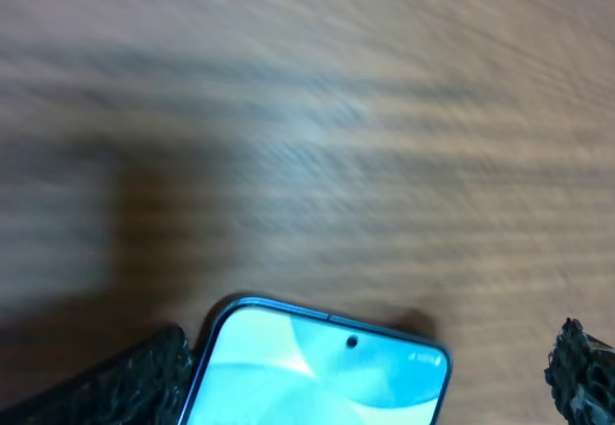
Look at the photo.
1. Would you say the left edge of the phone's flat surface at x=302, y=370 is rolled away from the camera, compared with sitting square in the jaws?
no
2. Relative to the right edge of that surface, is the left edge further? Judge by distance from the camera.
no
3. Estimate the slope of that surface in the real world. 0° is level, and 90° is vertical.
1 degree
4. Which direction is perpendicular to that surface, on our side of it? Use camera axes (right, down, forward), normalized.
(0.23, 0.05, -0.97)
